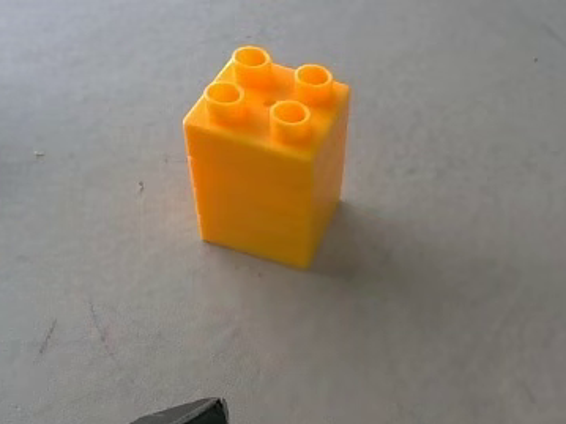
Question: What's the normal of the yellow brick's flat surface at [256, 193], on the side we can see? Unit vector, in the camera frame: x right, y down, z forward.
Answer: (-0.31, 0.61, -0.73)

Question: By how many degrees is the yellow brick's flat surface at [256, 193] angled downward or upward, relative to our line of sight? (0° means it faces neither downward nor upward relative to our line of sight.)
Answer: Down by 39 degrees.

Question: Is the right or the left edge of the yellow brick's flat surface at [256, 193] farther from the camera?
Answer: Left.

